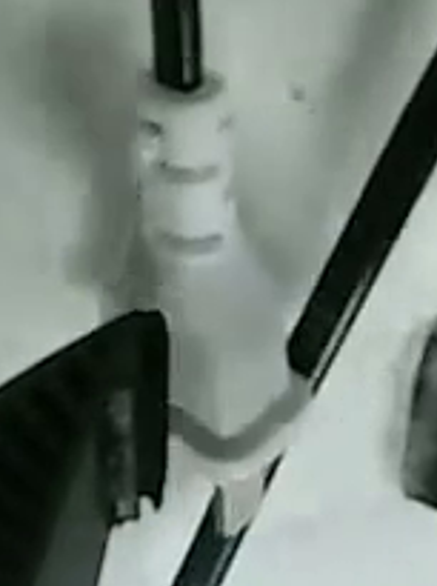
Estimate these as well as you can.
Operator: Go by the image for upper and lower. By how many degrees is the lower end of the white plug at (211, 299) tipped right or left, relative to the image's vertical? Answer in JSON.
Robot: {"direction": "right", "degrees": 12}
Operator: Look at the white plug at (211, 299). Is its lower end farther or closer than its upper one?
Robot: Farther
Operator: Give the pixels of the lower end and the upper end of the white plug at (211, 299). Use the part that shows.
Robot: (260, 525) and (164, 80)
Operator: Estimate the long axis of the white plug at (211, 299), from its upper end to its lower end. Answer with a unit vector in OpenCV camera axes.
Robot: x=0.20, y=0.93, z=0.31
